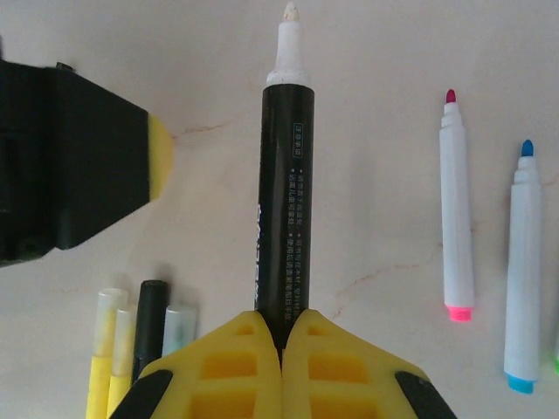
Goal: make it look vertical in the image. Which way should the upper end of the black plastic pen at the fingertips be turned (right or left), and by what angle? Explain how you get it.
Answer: Ends: upper (291, 3); lower (281, 360)
Result: Turn it left by 1 degree
